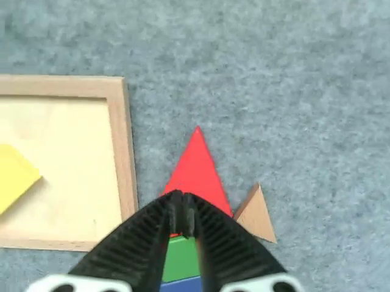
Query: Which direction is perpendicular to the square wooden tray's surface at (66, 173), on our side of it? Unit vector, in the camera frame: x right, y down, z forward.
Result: [-0.06, 0.37, -0.93]
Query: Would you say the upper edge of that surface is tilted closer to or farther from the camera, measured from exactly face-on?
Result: Closer to the camera
